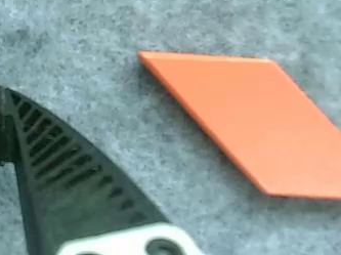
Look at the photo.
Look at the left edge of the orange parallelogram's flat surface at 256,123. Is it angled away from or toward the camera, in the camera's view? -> Toward the camera
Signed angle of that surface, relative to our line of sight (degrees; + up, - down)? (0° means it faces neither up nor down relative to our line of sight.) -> -8
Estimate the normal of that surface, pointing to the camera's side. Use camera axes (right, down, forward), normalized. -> x=0.29, y=0.15, z=-0.95
